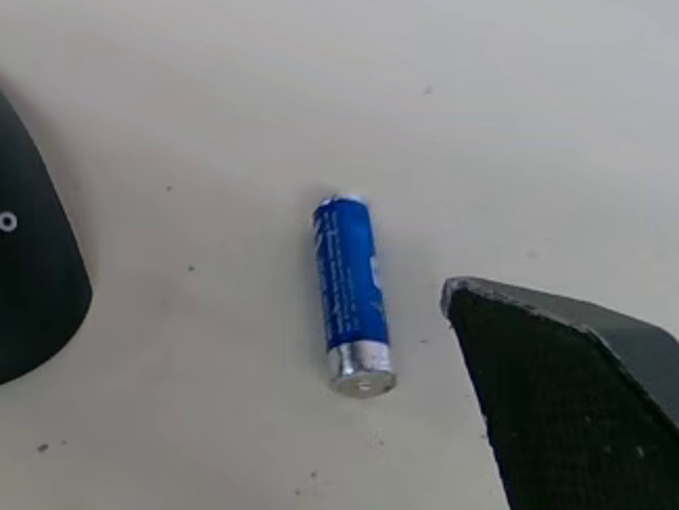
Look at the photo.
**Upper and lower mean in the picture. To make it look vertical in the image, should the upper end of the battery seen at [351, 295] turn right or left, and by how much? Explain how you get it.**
Ends: upper [336, 196]; lower [365, 396]
Result: Turn it 8° right.

